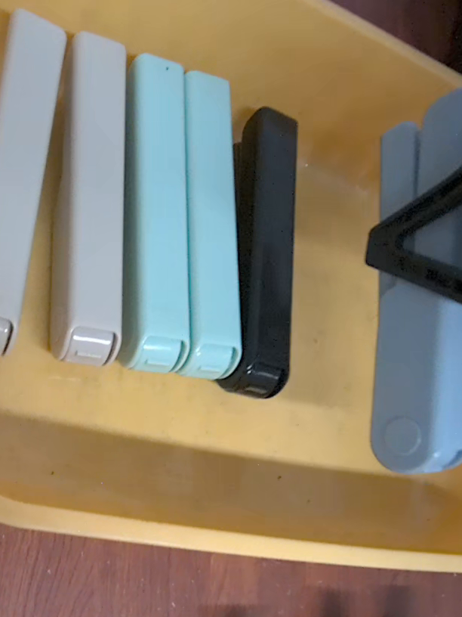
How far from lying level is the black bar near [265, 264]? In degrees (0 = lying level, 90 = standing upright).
1°.

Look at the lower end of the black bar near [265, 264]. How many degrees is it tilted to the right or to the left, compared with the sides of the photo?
0°.

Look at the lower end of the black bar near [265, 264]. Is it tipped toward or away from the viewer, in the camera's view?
Toward the viewer.

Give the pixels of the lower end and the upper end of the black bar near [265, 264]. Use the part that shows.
[266, 398] and [264, 107]

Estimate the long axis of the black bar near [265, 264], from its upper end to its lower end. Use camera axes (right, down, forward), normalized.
x=0.03, y=0.91, z=-0.41

